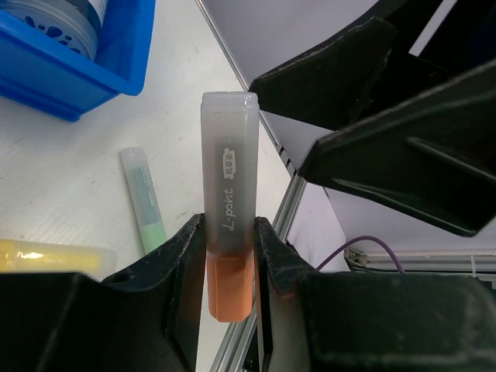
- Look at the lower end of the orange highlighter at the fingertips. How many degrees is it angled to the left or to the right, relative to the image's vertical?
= Right by 1°
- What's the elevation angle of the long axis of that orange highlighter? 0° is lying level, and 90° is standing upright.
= 21°
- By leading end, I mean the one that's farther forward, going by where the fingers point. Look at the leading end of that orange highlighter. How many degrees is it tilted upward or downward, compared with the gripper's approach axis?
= Up by 62°
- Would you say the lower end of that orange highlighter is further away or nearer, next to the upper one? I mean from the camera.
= Further away
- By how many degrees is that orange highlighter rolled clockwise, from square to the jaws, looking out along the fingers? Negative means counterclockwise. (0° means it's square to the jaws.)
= 0
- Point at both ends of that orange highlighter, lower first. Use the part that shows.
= (231, 321) and (228, 92)
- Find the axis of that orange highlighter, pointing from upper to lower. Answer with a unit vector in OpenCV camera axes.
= [-0.01, 0.93, 0.38]
